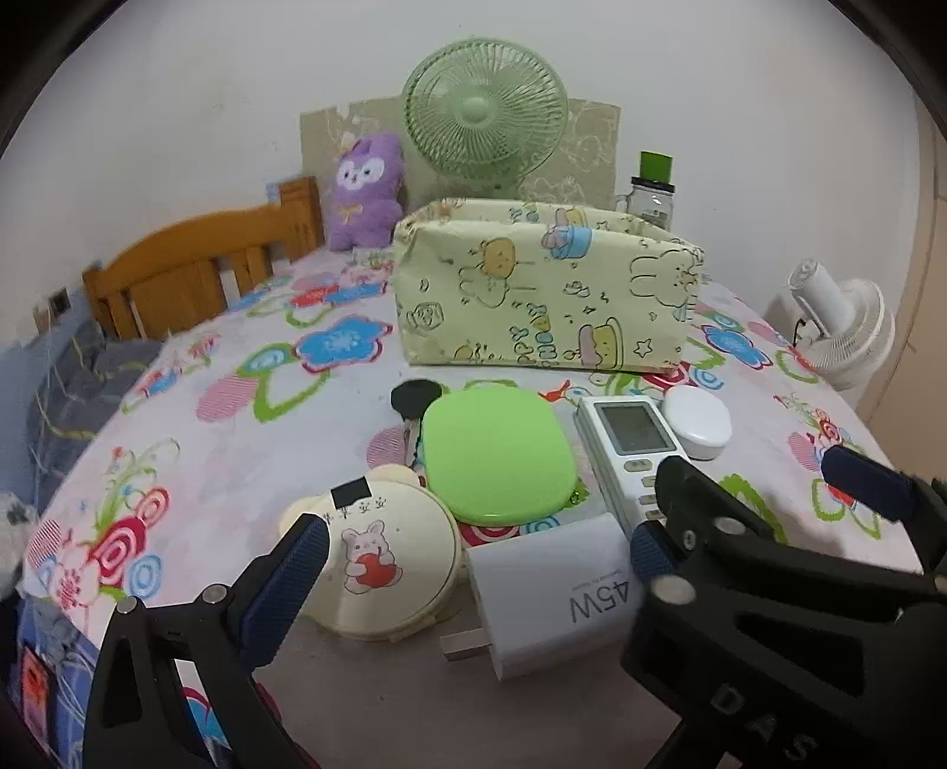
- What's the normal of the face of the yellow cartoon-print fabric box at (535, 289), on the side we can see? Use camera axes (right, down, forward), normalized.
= [-0.06, 0.60, -0.80]
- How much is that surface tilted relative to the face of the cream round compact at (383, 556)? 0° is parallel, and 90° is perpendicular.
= 89 deg
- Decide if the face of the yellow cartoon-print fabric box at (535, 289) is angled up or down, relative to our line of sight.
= down
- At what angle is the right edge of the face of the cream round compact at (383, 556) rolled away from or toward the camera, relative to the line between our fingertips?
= 1 deg toward
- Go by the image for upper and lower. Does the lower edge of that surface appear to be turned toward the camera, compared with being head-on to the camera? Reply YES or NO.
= YES
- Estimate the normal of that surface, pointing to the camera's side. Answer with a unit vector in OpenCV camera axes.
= [-0.01, -0.81, -0.58]
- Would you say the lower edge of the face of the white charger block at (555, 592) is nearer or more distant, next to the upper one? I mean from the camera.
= nearer
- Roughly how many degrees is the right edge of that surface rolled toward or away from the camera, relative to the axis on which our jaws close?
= 0 deg
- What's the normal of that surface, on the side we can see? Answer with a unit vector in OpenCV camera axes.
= [0.01, -0.80, -0.60]
